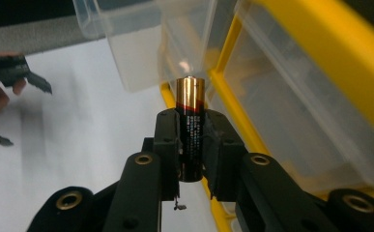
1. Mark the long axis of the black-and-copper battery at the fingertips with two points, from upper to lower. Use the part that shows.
(190, 76) and (193, 181)
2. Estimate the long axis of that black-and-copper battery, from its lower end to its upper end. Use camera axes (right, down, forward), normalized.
x=-0.02, y=-1.00, z=0.04
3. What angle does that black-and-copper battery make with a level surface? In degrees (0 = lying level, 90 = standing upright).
24°
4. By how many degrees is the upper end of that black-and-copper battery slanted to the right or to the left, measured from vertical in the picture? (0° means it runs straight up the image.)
To the left by 1°
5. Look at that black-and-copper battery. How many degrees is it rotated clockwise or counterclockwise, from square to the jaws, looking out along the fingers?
Counterclockwise by 1°
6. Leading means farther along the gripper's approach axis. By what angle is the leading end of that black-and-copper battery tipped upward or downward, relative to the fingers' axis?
Upward by 69°
